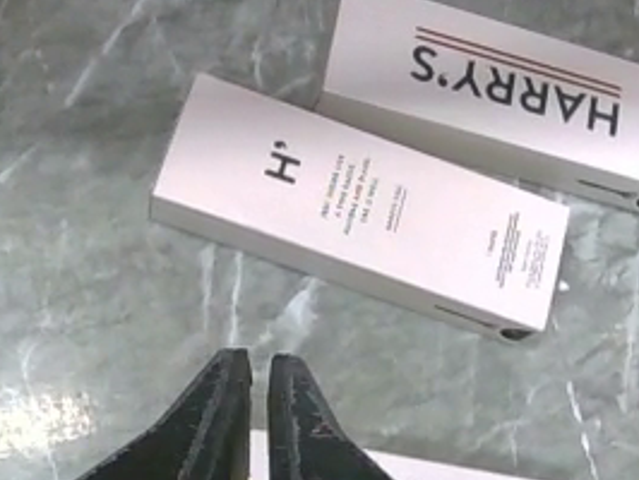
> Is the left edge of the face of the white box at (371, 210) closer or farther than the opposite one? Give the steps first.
Normal (right, down, forward): [0.21, -0.26, -0.94]
Result: closer
